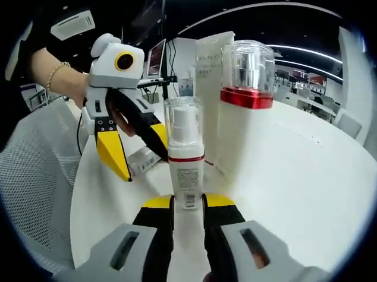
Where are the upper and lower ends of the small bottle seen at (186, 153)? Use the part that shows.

(182, 96) and (191, 210)

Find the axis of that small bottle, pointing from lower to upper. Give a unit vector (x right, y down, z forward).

x=-0.06, y=-0.93, z=-0.36

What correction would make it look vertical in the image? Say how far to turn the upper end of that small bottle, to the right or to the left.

Turn it 4° to the right.

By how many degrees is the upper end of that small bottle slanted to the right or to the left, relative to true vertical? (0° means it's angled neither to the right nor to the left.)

1° to the left.

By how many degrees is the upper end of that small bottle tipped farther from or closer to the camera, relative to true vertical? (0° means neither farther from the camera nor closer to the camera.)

8° farther from the camera.

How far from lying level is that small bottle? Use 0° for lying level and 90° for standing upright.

82°.

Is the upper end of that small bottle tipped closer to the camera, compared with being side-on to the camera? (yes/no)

Yes.

